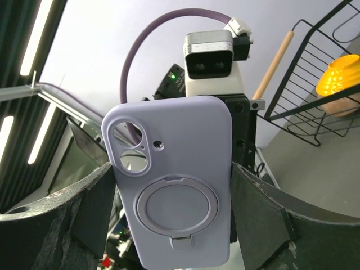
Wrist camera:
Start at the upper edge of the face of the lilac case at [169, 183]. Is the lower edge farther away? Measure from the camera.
yes
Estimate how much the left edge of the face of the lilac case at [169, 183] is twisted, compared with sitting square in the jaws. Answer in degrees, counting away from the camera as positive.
0
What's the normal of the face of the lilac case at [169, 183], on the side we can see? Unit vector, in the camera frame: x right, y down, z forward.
(0.01, 0.43, -0.91)
